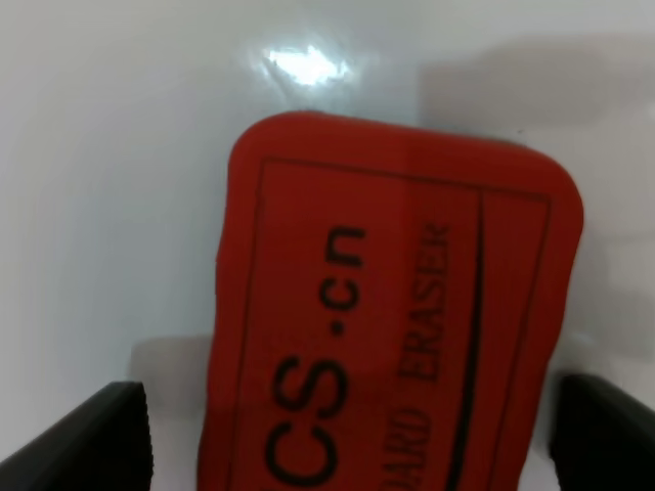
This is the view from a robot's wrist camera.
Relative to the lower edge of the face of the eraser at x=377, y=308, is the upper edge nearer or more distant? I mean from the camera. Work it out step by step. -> Normal (right, down, forward): [-0.06, 0.17, -0.98]
Result: Nearer
